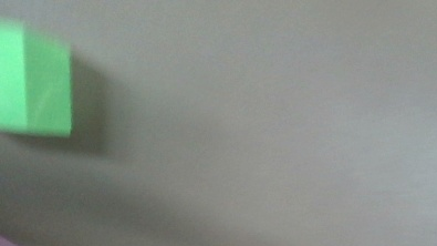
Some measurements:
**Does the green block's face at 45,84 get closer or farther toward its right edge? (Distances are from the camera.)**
Farther

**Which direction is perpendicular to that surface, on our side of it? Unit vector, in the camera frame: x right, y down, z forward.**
(0.98, 0.13, -0.17)

